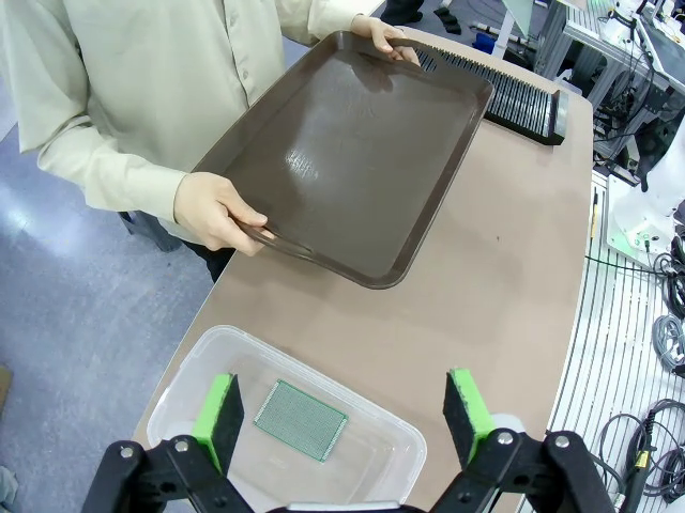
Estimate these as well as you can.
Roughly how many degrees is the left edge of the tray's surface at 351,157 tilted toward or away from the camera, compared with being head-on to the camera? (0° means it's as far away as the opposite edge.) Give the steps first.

Normal (right, down, forward): [-0.07, -0.40, -0.91]
Result: 4 deg away

